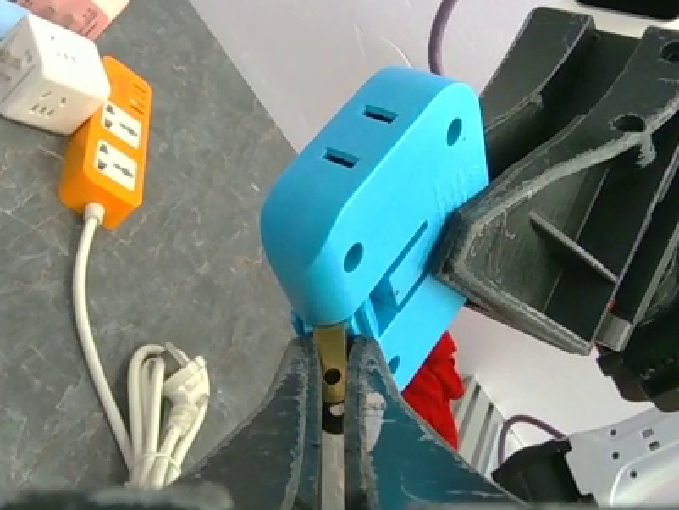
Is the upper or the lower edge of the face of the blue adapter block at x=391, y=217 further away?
Lower.

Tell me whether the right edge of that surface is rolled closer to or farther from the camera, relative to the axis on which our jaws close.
Farther.

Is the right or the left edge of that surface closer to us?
Left.

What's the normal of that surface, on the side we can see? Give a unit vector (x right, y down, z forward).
(0.77, 0.33, -0.55)

